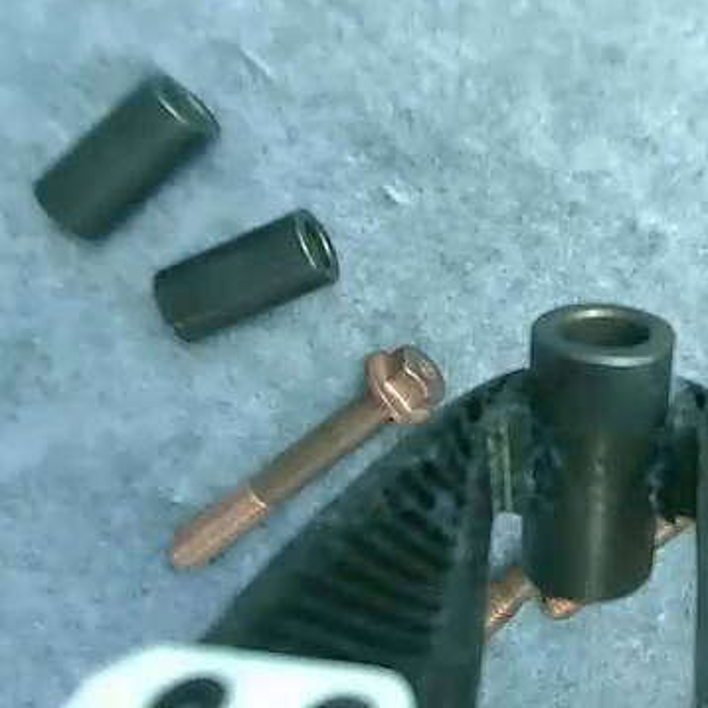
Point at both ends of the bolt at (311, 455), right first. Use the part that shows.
(432, 362) and (172, 562)

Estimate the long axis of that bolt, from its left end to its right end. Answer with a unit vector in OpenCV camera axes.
(0.69, -0.56, -0.45)

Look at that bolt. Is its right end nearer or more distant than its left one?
nearer

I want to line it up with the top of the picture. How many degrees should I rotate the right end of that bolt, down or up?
turn it down by 38°

